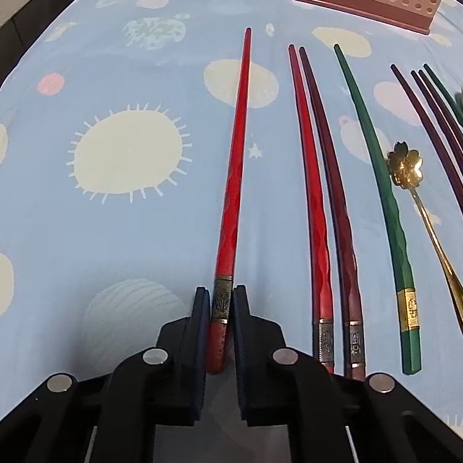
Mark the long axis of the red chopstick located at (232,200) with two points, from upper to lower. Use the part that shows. (248,27) and (213,373)
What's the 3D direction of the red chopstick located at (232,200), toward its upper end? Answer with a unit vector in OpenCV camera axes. (0.09, -0.90, 0.43)
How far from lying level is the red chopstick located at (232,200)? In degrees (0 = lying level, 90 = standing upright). 0 deg.
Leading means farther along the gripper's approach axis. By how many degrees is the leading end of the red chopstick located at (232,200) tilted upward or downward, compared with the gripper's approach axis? 46 deg up.
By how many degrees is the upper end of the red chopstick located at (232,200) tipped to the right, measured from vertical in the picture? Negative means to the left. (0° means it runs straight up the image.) 6
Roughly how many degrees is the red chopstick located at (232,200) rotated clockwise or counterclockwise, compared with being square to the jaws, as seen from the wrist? 8 deg CW.
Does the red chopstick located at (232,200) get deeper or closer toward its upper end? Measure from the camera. Deeper.
